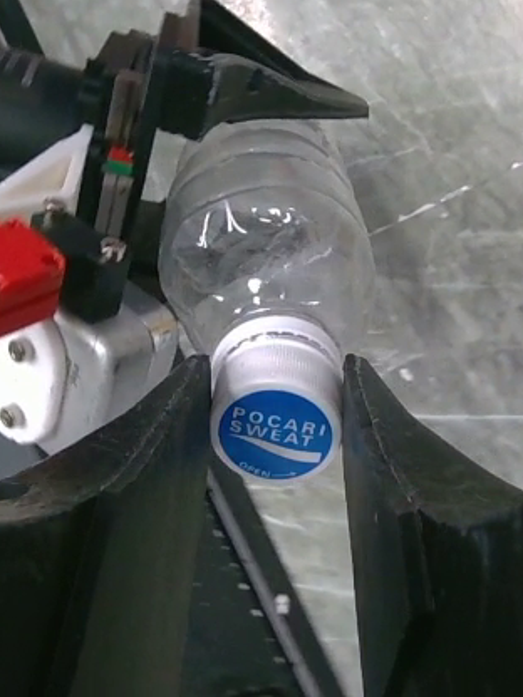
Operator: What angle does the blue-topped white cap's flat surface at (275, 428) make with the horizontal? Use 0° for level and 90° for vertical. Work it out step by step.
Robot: Normal (right, down, forward): (-0.10, 0.50, -0.86)
Up: (-0.38, 0.25, -0.89)
Result: 22 degrees.
